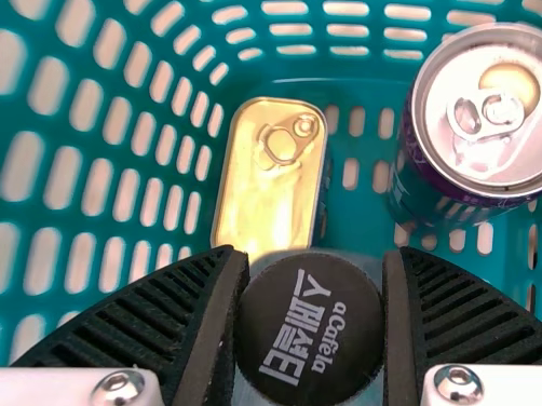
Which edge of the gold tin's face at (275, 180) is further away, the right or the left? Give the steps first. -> Normal (right, down, forward): x=-0.21, y=-0.17, z=-0.96
Result: The left edge.
